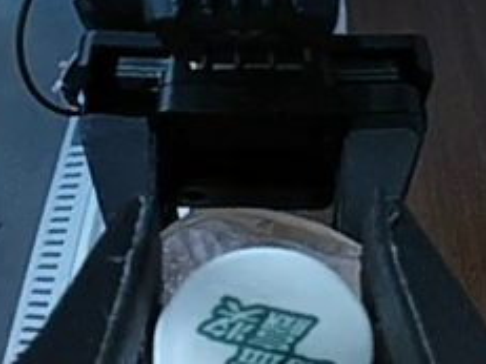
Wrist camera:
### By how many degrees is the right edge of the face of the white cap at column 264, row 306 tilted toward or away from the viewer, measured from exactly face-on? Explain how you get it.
Normal (right, down, forward): x=-0.05, y=-0.28, z=-0.96
Result: Toward by 1°

